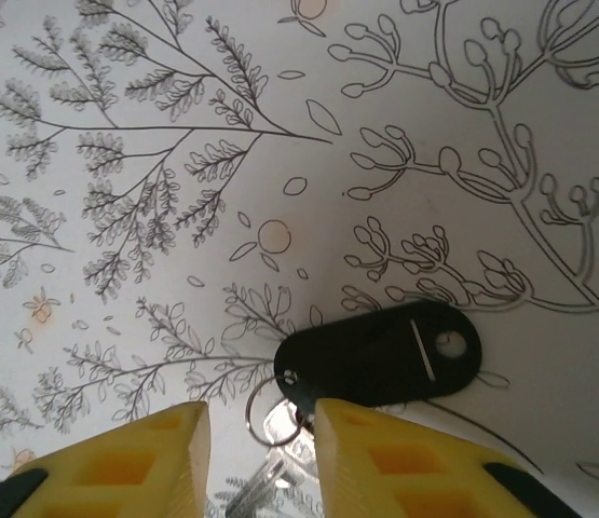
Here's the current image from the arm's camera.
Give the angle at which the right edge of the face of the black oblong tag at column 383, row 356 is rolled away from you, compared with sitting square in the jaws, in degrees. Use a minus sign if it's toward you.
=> -26
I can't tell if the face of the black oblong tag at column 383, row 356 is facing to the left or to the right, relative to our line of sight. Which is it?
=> left
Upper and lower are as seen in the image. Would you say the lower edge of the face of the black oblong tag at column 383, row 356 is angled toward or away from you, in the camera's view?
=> away
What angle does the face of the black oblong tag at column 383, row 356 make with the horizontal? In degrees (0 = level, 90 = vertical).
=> 1°
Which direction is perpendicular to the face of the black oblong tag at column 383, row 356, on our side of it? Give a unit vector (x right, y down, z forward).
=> [-0.34, 0.13, -0.93]
